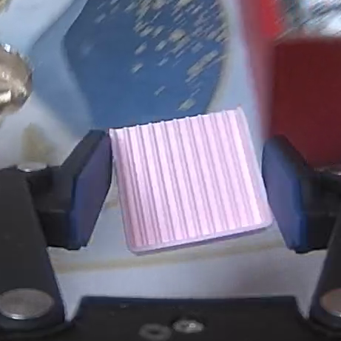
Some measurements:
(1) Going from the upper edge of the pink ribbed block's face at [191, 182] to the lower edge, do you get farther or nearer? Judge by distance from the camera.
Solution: Nearer.
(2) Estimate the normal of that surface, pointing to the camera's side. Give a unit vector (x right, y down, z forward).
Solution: (-0.09, -0.29, -0.95)
